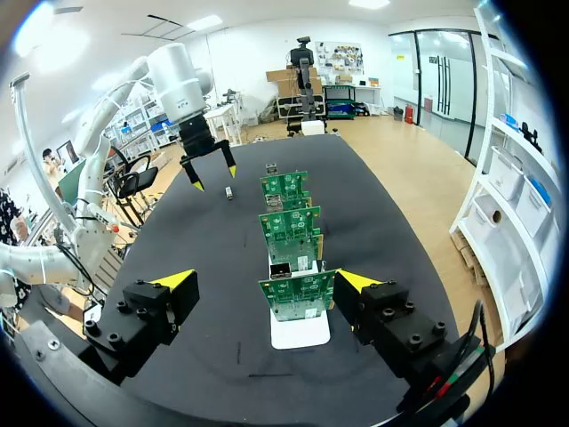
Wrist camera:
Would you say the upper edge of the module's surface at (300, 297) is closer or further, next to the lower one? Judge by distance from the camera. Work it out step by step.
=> Normal (right, down, forward): [0.09, 0.66, -0.74]
Result: closer
